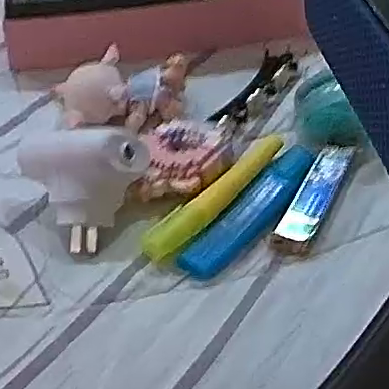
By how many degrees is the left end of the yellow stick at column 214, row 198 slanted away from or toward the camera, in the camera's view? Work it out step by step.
Ends: left column 145, row 256; right column 279, row 136
Axis, right to left (right, down, forward): [-0.64, 0.59, -0.50]
Result: Toward by 32 deg.

